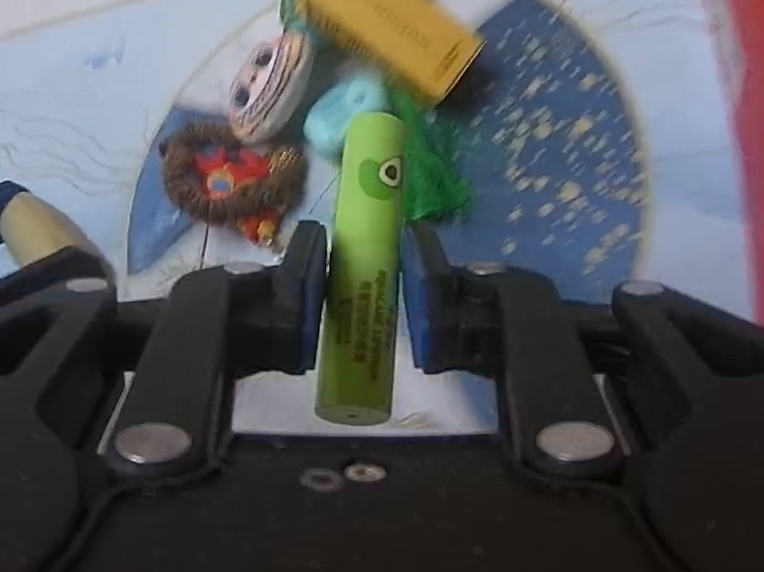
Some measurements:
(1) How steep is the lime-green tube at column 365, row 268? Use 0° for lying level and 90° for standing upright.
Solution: 5°
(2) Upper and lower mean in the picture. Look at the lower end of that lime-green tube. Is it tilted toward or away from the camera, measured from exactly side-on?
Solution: Toward the camera
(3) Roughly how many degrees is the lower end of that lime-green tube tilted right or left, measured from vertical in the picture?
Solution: 5° left
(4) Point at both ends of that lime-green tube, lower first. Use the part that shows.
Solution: column 351, row 425 and column 379, row 110
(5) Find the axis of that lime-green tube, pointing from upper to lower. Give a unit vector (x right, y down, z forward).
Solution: [-0.07, 0.95, -0.31]
